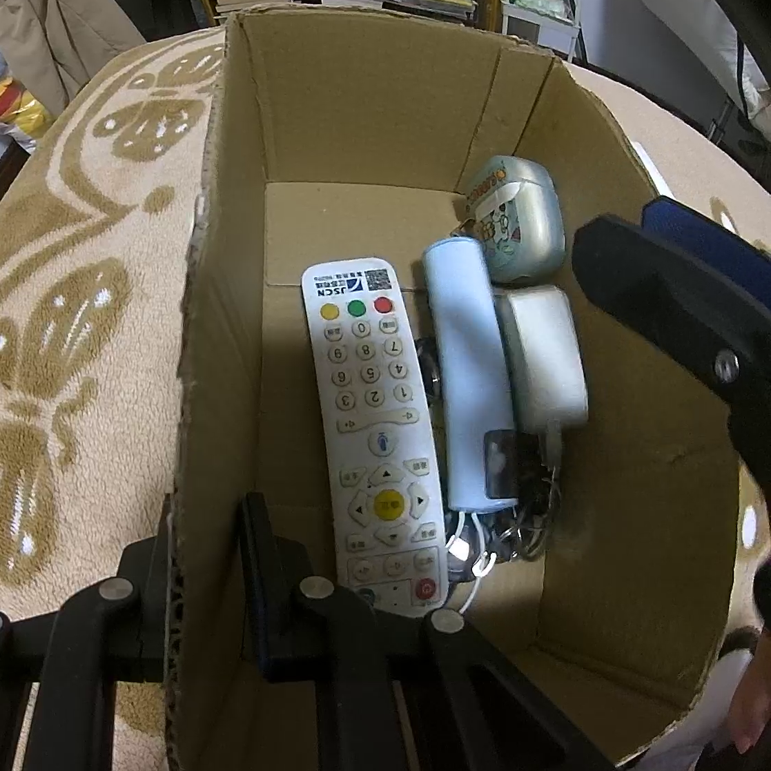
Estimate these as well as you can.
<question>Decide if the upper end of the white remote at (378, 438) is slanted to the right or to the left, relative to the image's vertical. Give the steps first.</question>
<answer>Ends: upper (341, 258); lower (395, 620)
Result: left</answer>
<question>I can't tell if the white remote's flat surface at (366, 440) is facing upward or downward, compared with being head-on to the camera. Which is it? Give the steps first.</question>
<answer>Normal (right, down, forward): x=0.09, y=-0.30, z=-0.95
Result: up</answer>
